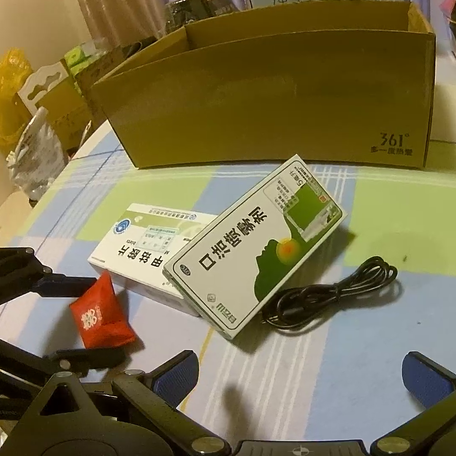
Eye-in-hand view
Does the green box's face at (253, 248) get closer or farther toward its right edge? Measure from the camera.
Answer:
farther
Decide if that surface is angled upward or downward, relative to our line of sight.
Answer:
upward
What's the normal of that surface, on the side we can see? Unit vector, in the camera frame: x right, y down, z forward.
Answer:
x=0.23, y=-0.24, z=-0.94
